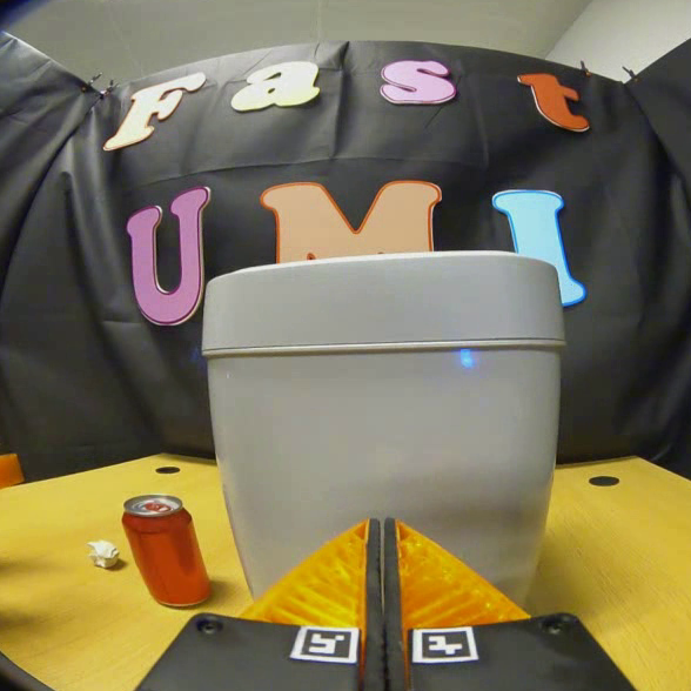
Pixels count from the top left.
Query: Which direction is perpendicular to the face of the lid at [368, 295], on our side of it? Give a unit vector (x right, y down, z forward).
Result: (-0.20, -0.04, -0.98)
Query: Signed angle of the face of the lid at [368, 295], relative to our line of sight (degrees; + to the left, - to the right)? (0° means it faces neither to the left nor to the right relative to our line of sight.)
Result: 8
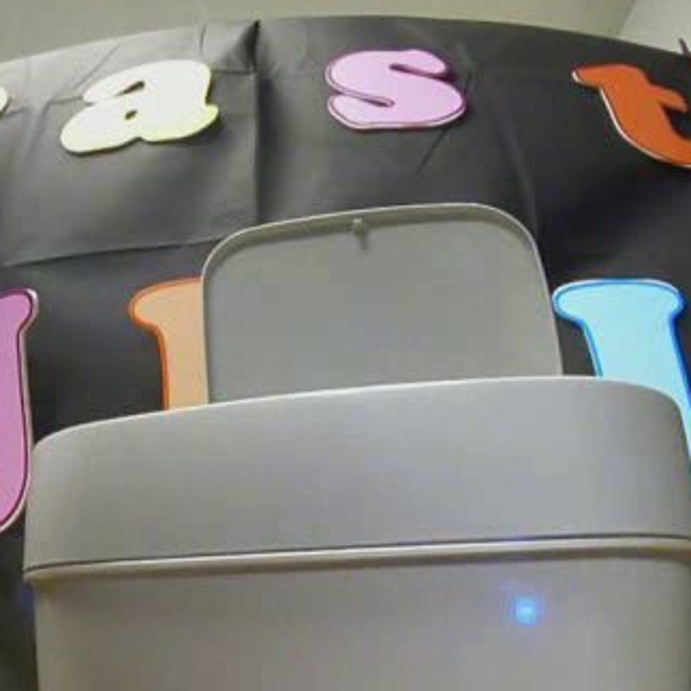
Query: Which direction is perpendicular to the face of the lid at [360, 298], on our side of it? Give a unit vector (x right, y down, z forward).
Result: (-0.20, -0.25, -0.95)
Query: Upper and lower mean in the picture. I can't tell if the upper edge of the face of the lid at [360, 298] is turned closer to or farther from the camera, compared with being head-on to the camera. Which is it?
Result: Farther
